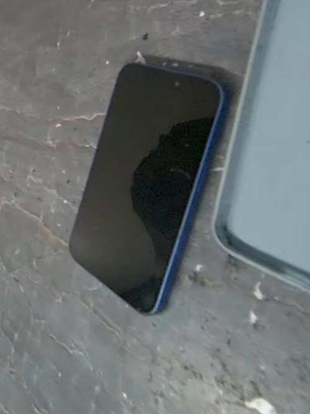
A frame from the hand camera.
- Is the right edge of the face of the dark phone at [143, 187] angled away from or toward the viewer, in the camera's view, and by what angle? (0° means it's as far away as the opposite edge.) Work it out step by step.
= Normal (right, down, forward): (-0.54, -0.01, -0.84)
Result: toward the viewer by 34 degrees
